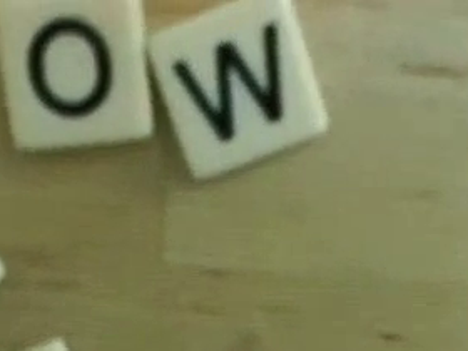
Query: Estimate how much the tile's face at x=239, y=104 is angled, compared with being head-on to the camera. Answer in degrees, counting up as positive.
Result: -8
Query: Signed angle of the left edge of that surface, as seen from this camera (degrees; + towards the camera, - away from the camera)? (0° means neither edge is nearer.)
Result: -2
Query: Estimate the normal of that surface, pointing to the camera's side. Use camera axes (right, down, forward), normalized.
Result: (-0.04, 0.18, -0.98)
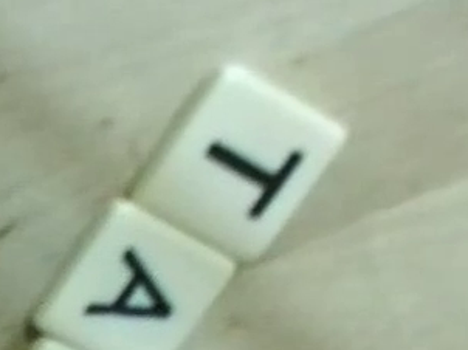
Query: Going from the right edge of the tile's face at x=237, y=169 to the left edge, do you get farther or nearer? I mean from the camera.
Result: nearer
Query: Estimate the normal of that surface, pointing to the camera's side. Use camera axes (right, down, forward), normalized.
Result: (0.43, 0.14, -0.89)
